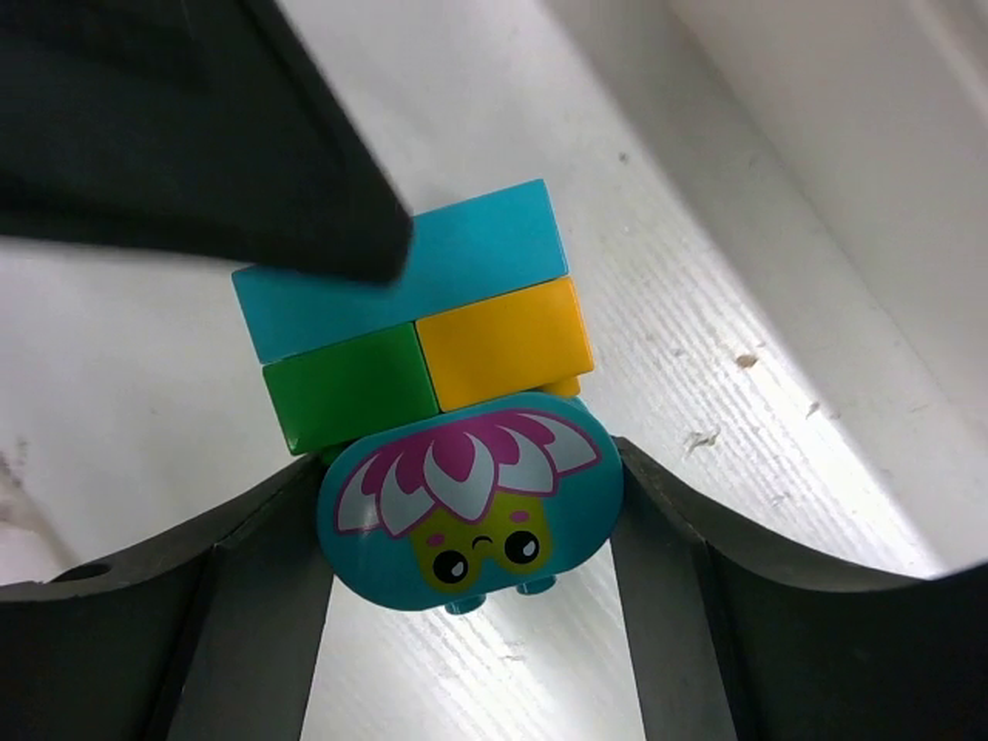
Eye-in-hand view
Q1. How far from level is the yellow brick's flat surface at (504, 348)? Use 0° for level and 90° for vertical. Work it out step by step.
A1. Normal (right, down, forward): (-0.01, 0.10, -1.00)
Up: (-0.06, 0.04, -1.00)
Result: 4 degrees

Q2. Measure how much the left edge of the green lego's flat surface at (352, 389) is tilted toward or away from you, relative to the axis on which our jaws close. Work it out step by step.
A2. Normal (right, down, forward): (-0.01, 0.09, -1.00)
Line between the fingertips: (1.00, -0.01, -0.01)
Result: 0 degrees

